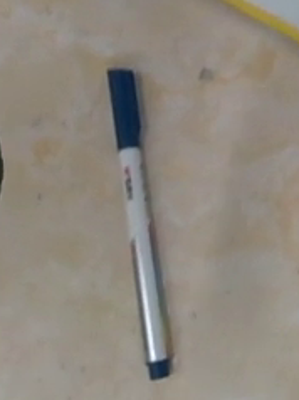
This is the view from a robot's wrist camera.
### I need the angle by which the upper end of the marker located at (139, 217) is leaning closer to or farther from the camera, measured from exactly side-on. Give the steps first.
Ends: upper (118, 68); lower (162, 378)
Axis, lower to upper (right, down, forward): x=-0.16, y=-0.98, z=0.09
Result: 4° farther

